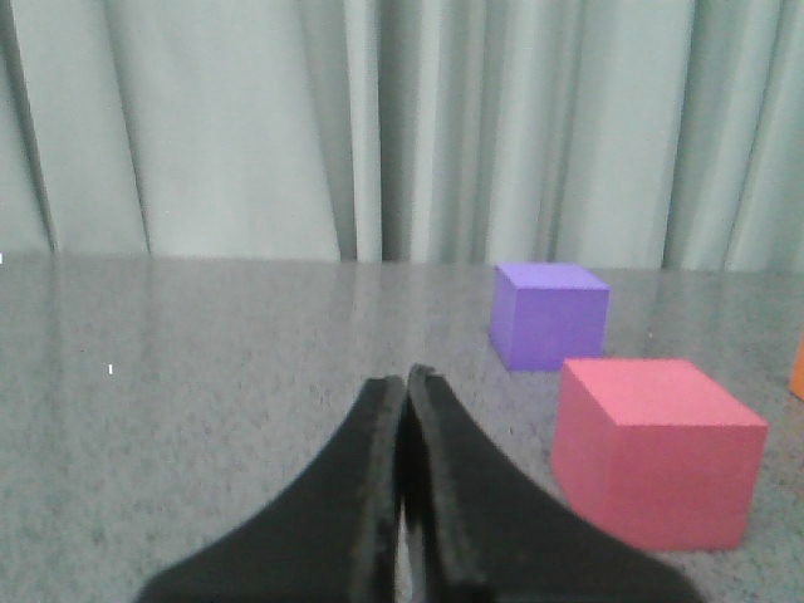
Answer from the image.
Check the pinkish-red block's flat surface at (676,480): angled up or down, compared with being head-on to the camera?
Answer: down
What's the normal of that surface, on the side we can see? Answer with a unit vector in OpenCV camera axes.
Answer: (0.05, 0.33, -0.94)
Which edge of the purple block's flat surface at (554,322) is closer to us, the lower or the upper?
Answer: upper
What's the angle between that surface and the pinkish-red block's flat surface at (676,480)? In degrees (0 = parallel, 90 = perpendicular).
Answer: 1 deg
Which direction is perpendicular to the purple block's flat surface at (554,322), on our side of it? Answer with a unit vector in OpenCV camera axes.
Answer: (0.06, 0.33, -0.94)
